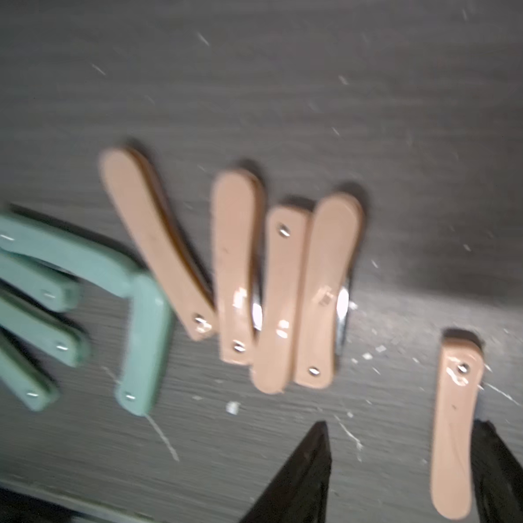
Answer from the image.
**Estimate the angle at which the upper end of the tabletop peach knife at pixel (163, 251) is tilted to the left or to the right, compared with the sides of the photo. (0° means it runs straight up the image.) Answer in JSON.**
{"direction": "left", "degrees": 27}

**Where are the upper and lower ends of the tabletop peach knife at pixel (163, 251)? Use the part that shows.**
(111, 148) and (208, 337)

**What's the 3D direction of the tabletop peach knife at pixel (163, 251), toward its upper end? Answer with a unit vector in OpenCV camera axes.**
(-0.41, -0.91, 0.04)

